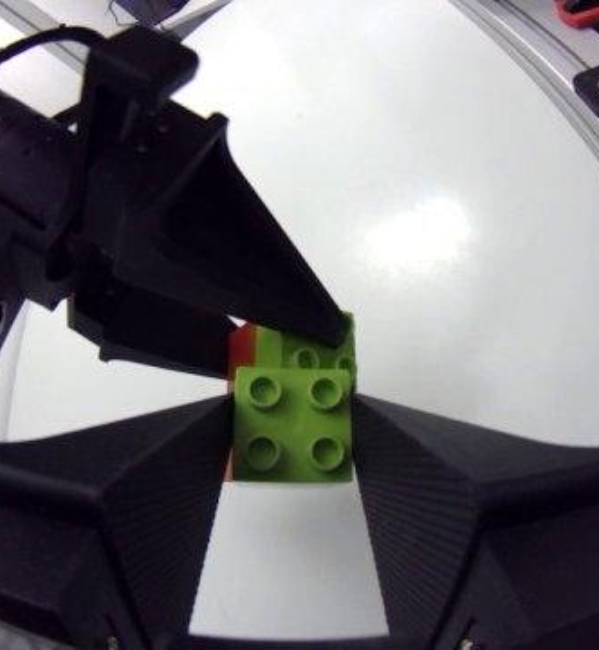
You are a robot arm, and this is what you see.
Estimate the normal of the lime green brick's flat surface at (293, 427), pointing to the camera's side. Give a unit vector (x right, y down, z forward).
[0.04, -0.32, -0.95]
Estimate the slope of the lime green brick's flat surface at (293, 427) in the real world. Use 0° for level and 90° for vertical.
37 deg
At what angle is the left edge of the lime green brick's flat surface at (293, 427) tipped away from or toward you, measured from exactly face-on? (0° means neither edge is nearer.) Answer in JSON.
{"direction": "toward", "degrees": 1}
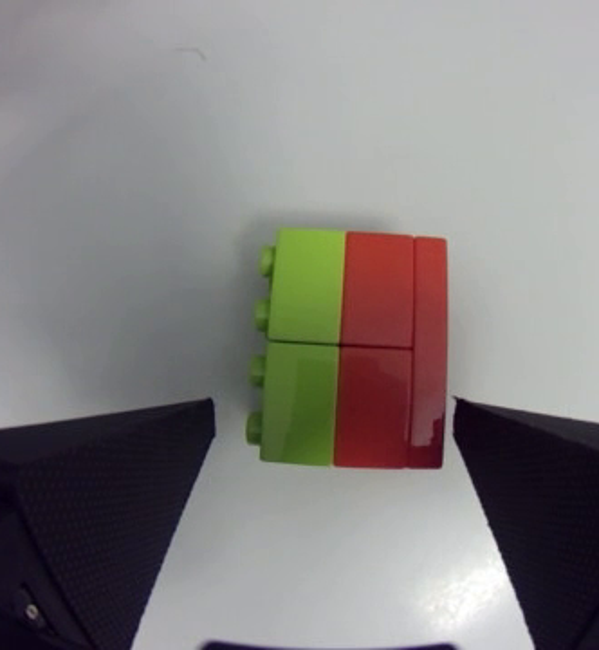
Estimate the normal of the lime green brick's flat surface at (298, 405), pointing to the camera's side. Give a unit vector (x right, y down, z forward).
[-0.09, -0.16, -0.98]
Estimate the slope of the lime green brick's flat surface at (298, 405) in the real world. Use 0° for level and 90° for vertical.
0 deg
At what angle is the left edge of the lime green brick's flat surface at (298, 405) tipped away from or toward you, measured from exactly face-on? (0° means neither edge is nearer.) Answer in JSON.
{"direction": "away", "degrees": 5}
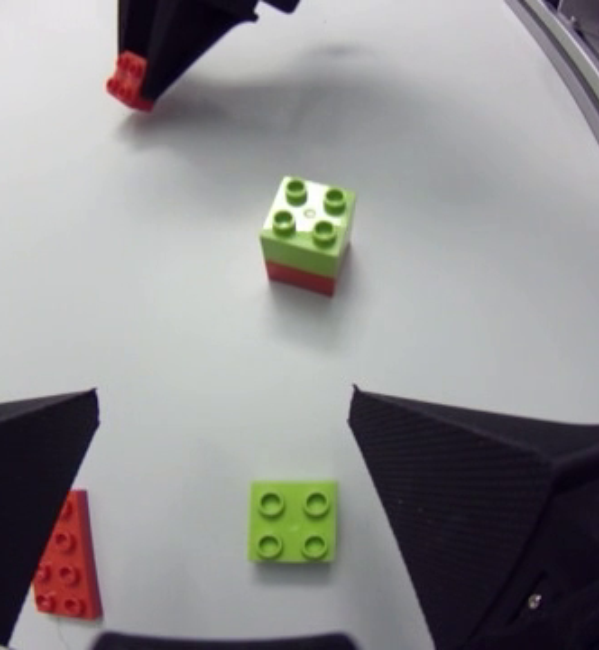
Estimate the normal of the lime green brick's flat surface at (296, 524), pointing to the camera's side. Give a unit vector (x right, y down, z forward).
[-0.01, -0.37, -0.93]
